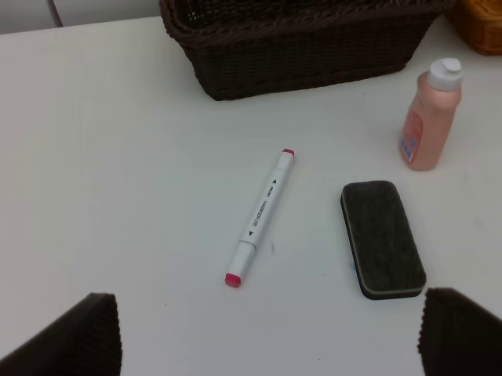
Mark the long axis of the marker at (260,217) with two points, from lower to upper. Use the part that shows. (230,286) and (290,149)
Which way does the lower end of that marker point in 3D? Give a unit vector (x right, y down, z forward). (-0.36, 0.75, -0.55)
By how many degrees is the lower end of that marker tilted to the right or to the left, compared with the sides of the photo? To the left by 24 deg.
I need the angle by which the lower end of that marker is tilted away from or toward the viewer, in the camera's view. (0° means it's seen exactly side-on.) Toward the viewer by 32 deg.
